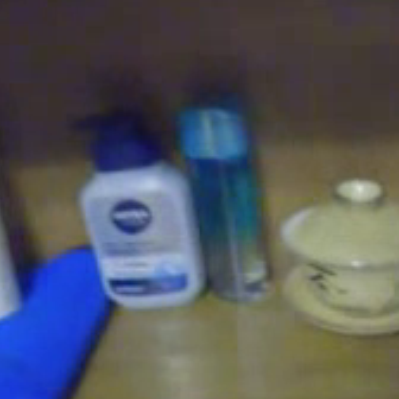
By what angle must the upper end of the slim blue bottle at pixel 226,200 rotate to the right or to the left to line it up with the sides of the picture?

Turn it 10° to the right

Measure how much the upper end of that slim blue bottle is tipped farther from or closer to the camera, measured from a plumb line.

2° closer to the camera

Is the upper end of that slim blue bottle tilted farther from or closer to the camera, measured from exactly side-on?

Closer to the camera

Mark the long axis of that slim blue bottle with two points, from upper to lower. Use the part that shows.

207,101 and 243,301

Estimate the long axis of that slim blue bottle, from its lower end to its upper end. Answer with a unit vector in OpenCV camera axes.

(-0.15, -0.89, -0.42)

